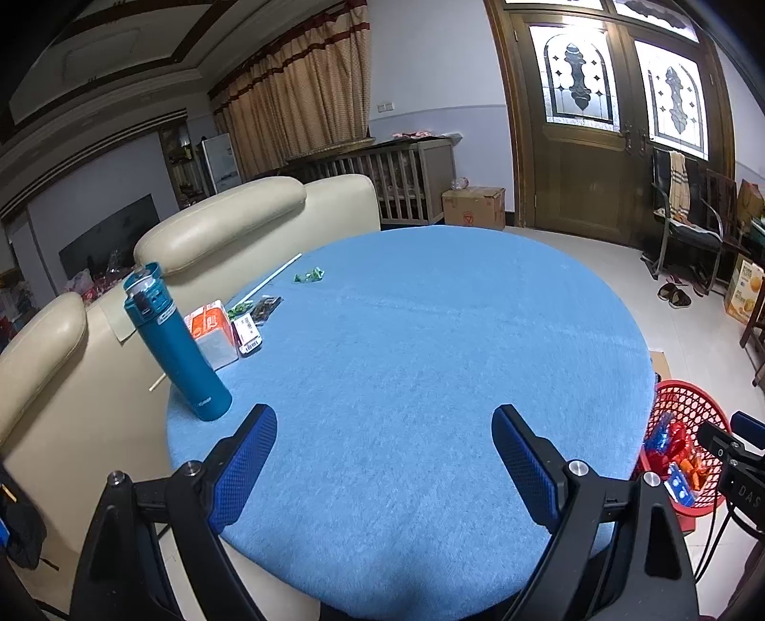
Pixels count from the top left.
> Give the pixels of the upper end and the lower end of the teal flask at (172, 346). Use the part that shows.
(132, 271) and (221, 416)
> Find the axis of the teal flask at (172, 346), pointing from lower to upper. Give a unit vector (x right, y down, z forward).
[-0.19, -0.84, -0.51]
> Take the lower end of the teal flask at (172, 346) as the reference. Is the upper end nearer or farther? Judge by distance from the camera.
Nearer
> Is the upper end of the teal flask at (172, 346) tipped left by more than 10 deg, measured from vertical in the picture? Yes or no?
Yes
